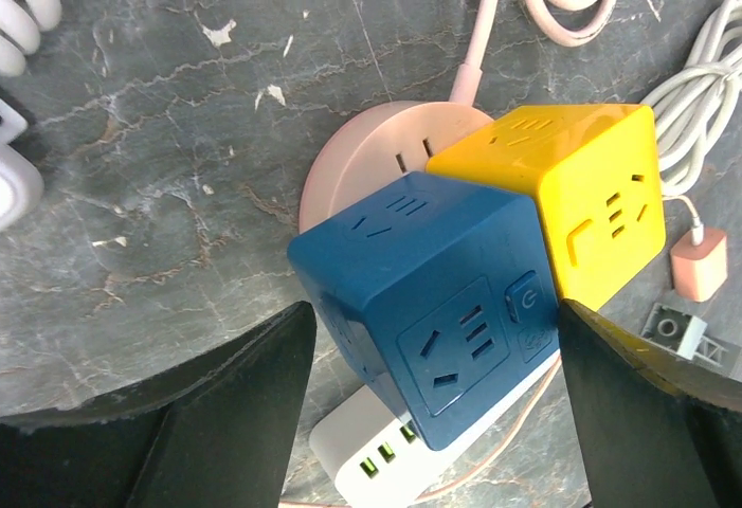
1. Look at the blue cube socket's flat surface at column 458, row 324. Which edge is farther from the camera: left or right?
The right edge
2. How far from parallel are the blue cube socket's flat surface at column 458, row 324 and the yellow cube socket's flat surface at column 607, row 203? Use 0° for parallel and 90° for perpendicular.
3°
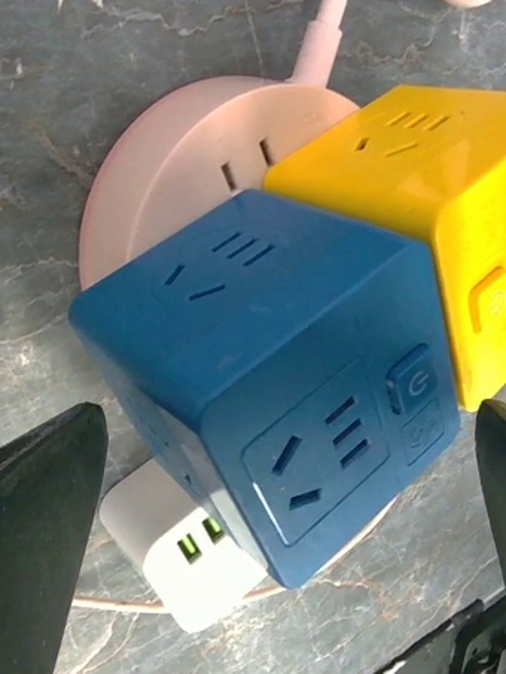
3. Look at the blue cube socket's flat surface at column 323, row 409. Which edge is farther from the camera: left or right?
The right edge
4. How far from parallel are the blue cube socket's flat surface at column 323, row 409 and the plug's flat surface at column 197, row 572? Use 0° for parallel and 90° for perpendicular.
2°
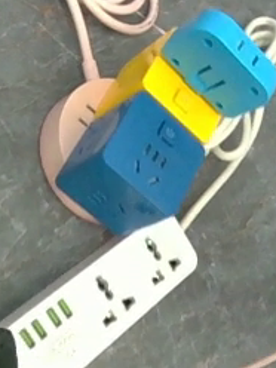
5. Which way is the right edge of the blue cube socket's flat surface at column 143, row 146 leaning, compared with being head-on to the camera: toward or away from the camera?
Away from the camera
